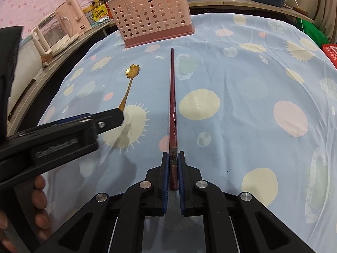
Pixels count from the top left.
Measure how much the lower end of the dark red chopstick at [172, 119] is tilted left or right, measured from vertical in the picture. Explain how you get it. Ends: lower [173, 190]; upper [172, 48]
Result: right by 1°
